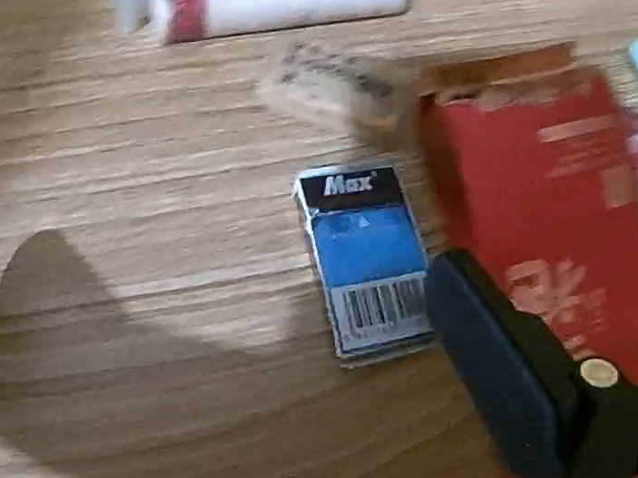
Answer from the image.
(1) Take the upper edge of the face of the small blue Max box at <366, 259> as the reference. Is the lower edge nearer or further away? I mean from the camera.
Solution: Nearer.
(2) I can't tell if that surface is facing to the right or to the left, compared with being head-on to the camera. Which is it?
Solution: Right.
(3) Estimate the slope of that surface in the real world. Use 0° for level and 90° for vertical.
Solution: 2°.
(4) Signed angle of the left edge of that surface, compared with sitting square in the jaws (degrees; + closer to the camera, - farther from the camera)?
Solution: 0
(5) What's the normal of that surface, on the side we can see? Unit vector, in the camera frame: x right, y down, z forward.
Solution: x=0.19, y=-0.38, z=-0.91
